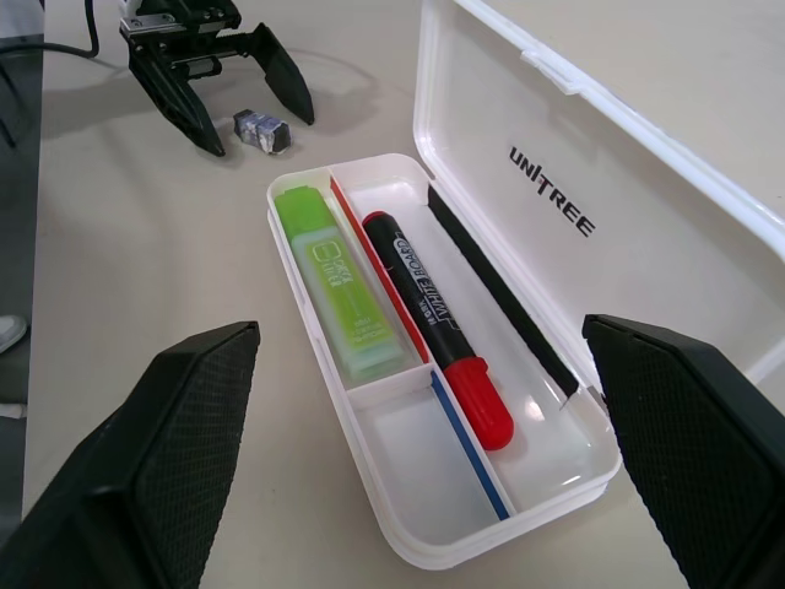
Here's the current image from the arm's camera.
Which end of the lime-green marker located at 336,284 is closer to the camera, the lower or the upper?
lower
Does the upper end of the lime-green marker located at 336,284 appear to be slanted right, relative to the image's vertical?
no
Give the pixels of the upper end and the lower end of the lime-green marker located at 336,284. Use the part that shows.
293,188 and 379,378
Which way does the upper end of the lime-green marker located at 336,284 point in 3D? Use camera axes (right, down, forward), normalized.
(-0.39, -0.73, 0.56)
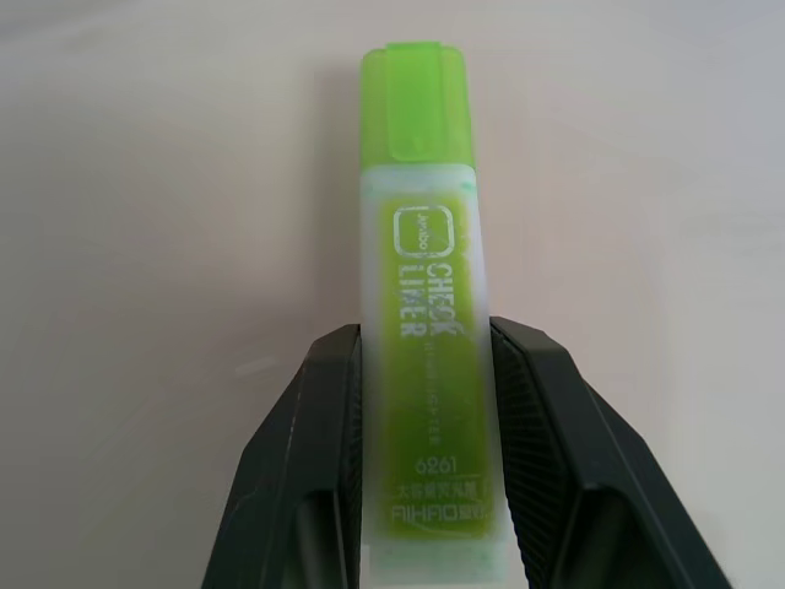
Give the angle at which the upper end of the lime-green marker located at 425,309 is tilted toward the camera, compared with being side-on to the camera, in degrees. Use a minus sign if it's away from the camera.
-19
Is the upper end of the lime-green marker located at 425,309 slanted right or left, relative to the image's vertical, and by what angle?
2° left
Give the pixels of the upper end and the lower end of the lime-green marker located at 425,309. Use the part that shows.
416,42 and 433,584
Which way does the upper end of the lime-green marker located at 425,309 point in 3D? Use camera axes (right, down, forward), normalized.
(-0.01, -0.96, 0.28)
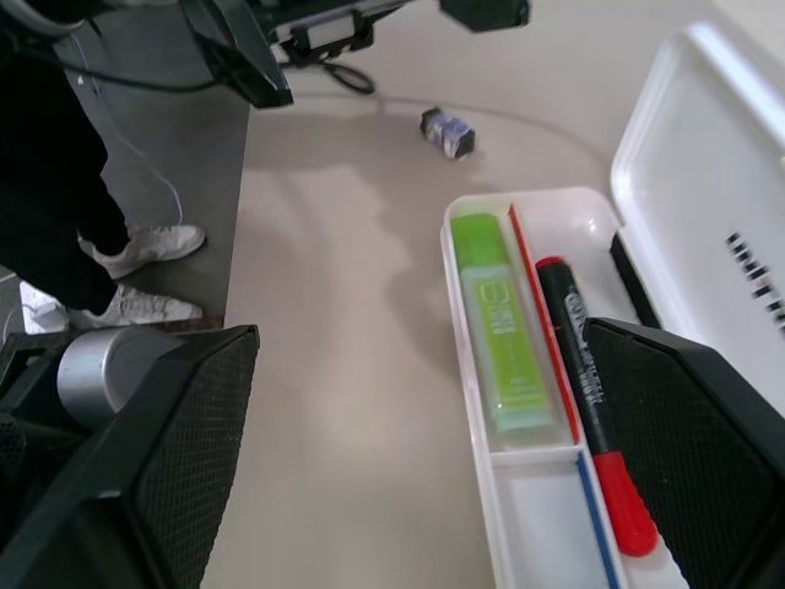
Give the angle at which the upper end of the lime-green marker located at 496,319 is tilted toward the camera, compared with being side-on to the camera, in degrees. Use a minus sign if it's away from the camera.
-29
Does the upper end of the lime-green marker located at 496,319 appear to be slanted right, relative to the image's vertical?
no
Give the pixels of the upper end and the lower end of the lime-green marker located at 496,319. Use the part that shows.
470,214 and 523,429
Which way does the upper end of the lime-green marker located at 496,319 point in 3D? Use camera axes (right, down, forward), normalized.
(-0.10, -0.84, 0.54)
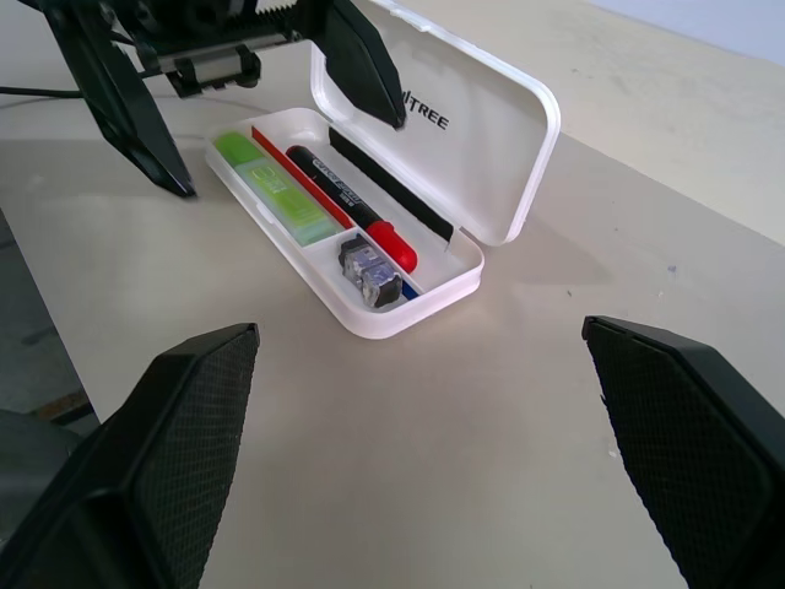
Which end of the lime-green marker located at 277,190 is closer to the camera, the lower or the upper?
lower
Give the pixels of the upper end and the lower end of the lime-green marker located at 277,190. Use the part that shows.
222,132 and 327,244
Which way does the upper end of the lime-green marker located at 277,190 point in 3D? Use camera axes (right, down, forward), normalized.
(-0.61, -0.63, 0.47)
